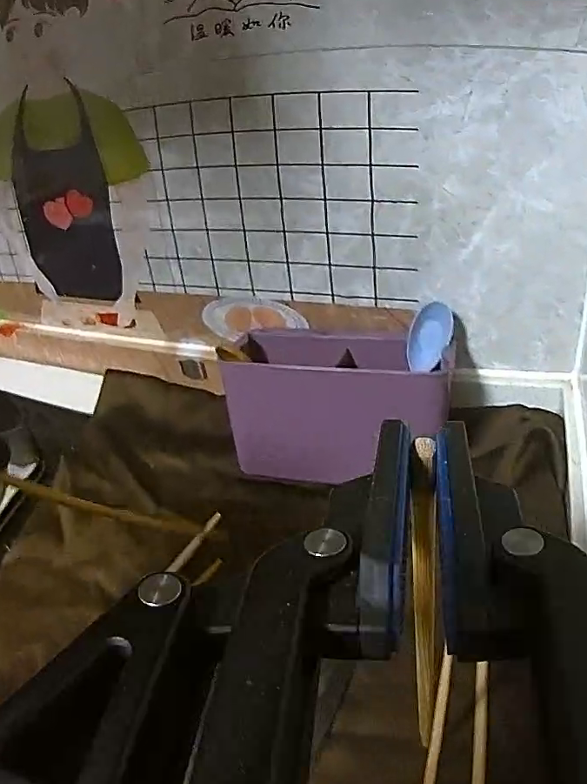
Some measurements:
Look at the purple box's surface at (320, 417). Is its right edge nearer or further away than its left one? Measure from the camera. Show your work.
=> Normal (right, down, forward): x=-0.31, y=0.47, z=-0.83
Result: Nearer
